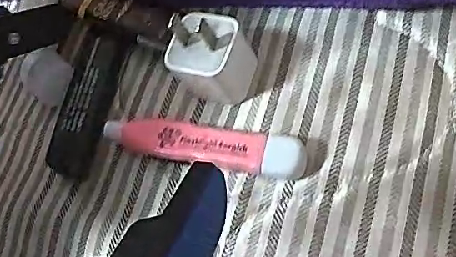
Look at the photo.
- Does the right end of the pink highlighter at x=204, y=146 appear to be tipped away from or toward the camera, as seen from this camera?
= toward the camera
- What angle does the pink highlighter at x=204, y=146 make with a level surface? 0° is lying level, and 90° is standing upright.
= 1°
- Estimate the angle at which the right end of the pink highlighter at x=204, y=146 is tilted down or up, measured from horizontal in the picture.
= 9° down
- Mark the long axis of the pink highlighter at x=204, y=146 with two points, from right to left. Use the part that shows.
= x=306, y=161 and x=104, y=128
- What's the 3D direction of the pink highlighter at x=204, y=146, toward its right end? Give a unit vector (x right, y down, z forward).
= (0.90, 0.12, -0.41)
